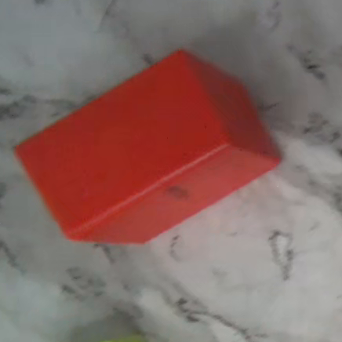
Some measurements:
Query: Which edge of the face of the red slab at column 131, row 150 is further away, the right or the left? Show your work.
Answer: Normal (right, down, forward): (-0.58, -0.09, -0.81)
Result: left
